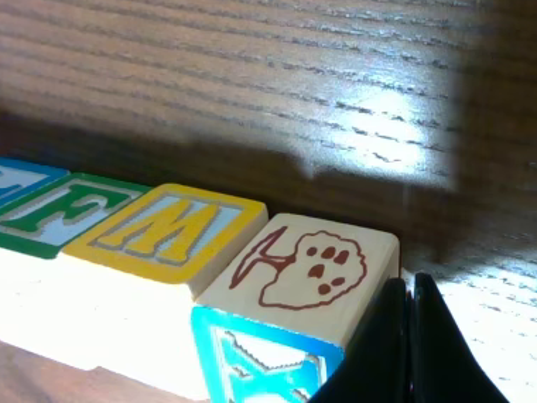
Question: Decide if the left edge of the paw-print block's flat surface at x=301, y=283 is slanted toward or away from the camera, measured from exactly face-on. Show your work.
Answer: Normal (right, down, forward): x=-0.14, y=-0.79, z=-0.59
Result: away

